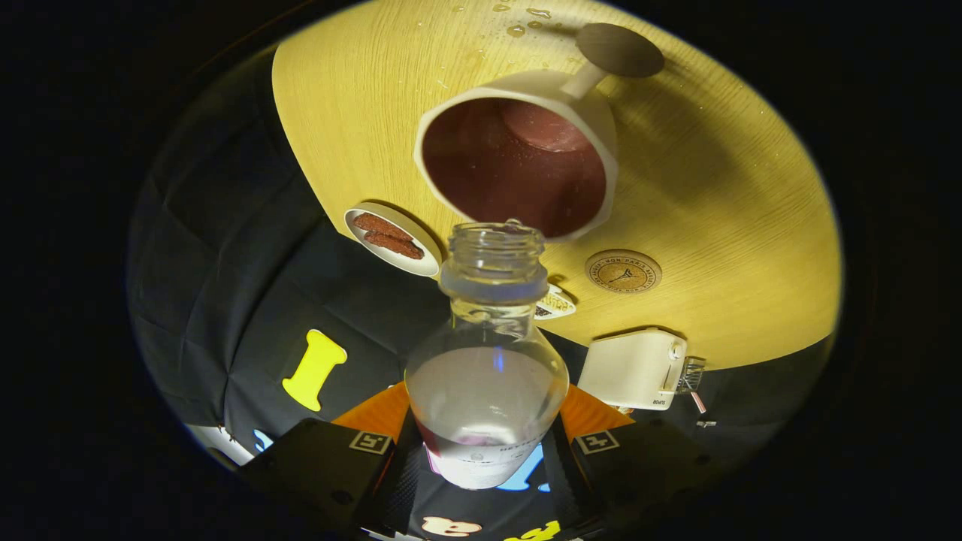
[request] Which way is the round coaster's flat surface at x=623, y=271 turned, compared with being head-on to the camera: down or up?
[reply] Down.
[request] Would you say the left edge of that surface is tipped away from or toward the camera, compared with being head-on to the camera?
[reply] Away.
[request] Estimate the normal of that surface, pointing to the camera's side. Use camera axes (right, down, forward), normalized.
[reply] (-0.43, 0.76, -0.48)
